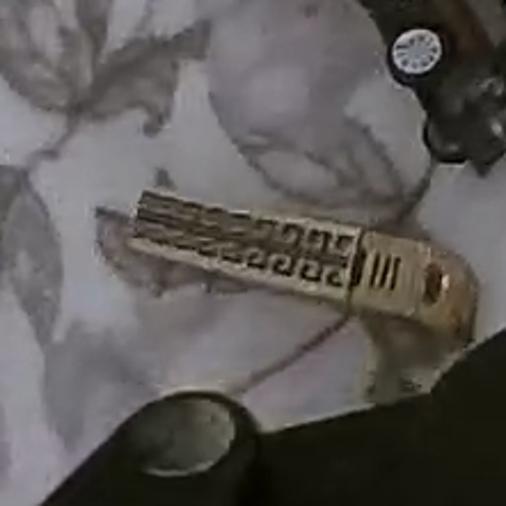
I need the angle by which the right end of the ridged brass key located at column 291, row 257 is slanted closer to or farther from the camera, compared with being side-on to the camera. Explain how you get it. Ends: right column 480, row 296; left column 104, row 210
Axis, left to right (right, down, forward): (0.75, 0.15, -0.65)
Result: 39° closer to the camera.
